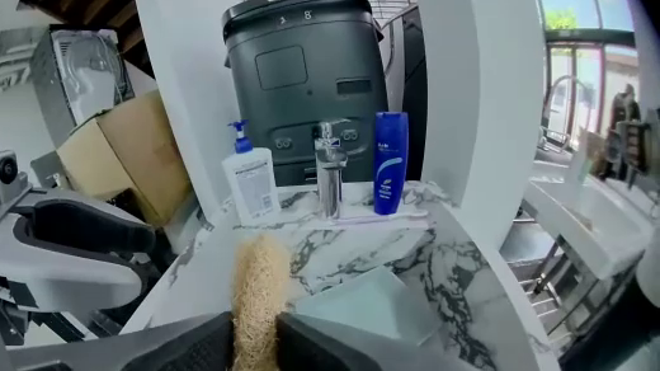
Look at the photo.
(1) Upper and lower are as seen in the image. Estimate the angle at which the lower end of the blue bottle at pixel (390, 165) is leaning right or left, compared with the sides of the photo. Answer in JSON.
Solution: {"direction": "left", "degrees": 5}
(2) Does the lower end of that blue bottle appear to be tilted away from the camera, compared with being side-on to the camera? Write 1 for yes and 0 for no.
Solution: 1
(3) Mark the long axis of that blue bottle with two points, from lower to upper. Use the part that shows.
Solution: (383, 215) and (392, 112)
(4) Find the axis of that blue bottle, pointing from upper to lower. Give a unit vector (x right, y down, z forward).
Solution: [0.02, 0.92, 0.39]
